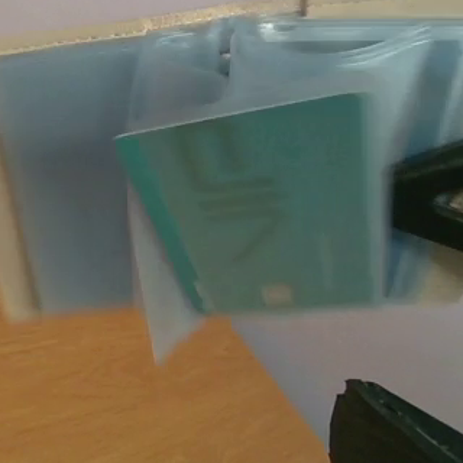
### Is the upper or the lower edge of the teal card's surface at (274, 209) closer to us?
upper

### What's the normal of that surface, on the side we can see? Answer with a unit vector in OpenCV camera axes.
[0.12, 0.64, -0.76]

